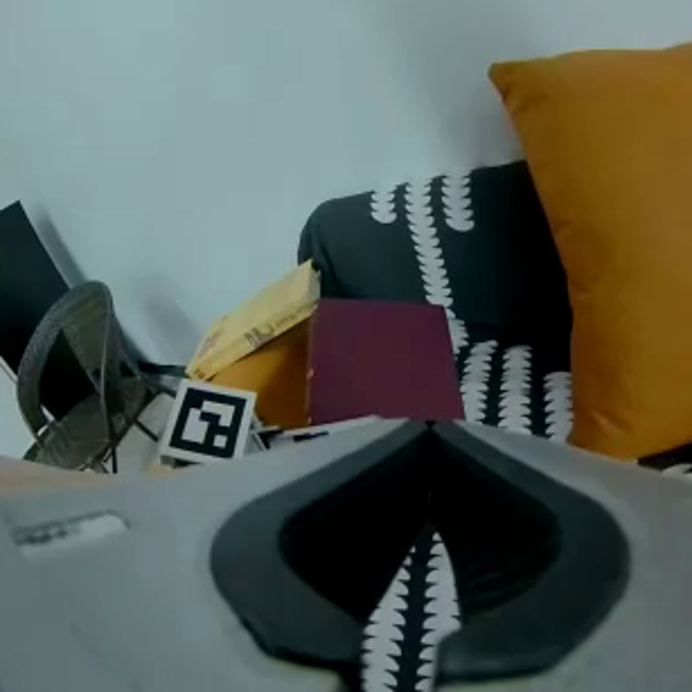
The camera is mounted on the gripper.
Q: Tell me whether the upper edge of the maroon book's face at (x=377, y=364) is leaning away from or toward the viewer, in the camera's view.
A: Away from the viewer.
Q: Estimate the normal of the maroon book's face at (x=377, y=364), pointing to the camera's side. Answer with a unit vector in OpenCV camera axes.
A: [0.02, -0.45, -0.89]
